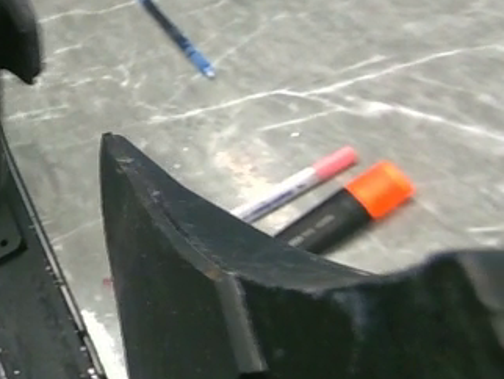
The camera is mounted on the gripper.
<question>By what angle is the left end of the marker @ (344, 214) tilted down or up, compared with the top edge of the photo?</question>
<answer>31° down</answer>
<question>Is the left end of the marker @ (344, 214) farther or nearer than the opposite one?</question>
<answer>nearer</answer>
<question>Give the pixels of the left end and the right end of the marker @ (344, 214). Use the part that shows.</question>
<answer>(285, 249) and (405, 176)</answer>
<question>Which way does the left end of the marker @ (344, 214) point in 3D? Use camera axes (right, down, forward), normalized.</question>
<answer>[-0.83, 0.55, -0.12]</answer>
